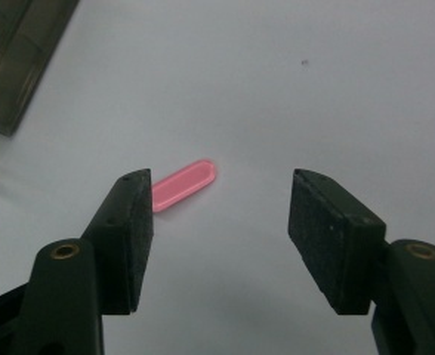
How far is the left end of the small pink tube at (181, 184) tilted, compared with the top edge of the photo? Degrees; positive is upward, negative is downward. -30
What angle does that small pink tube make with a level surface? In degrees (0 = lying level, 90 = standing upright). 6°
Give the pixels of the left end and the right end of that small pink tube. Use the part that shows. (148, 203) and (214, 165)
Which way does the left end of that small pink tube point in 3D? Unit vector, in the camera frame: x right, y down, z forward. x=-0.86, y=0.50, z=-0.07
